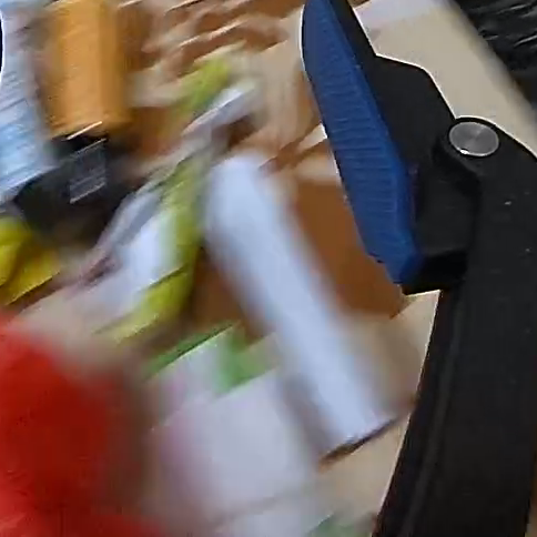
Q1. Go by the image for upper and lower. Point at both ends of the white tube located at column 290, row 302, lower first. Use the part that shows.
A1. column 368, row 438 and column 214, row 161

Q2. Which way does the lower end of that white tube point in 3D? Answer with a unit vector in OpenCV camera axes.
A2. x=0.45, y=0.86, z=-0.25

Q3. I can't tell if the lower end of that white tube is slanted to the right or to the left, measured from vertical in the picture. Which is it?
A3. Right.

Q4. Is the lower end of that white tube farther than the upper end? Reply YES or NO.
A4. NO

